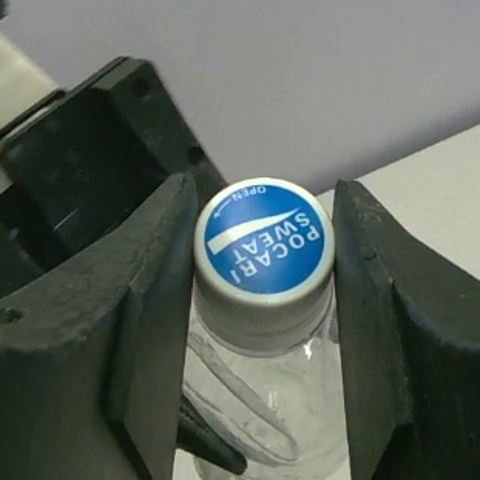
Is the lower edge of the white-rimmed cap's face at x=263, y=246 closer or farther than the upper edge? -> Closer
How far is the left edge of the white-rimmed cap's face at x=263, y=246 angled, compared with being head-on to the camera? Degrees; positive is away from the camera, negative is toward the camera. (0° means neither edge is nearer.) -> -3
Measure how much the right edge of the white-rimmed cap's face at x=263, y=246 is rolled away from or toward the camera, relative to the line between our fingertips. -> Away from the camera by 4°
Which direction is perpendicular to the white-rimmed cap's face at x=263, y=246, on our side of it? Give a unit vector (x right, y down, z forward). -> x=0.02, y=-0.31, z=-0.95
